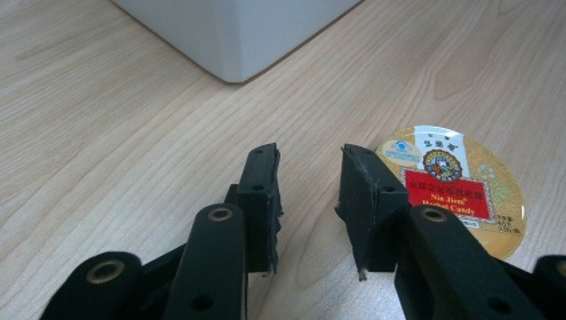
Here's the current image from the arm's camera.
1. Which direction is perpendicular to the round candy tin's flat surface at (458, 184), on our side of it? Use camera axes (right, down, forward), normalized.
x=0.04, y=-0.50, z=-0.87
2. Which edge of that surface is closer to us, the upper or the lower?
Lower
